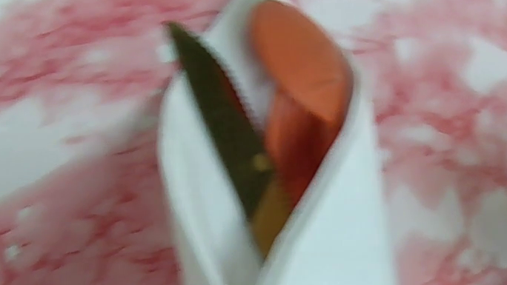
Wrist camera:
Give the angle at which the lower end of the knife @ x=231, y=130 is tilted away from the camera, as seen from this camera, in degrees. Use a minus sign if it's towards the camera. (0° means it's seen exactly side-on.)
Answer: 0
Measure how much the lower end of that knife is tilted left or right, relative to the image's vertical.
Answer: 26° right
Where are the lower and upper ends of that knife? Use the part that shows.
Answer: x=288, y=246 and x=179, y=18
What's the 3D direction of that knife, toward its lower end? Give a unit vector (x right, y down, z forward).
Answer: [0.43, 0.90, 0.04]
